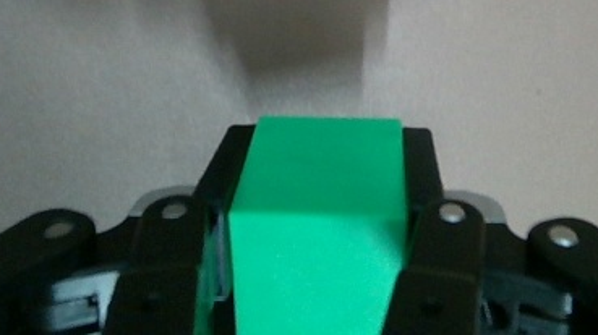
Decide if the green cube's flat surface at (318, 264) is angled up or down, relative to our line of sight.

Down

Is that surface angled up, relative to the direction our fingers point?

No

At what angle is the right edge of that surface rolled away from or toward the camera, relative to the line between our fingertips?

2° away from the camera

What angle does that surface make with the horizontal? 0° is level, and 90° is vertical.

9°

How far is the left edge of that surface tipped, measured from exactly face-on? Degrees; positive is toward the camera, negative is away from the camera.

-2

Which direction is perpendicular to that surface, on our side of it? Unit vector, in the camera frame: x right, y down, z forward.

x=-0.06, y=0.56, z=-0.83

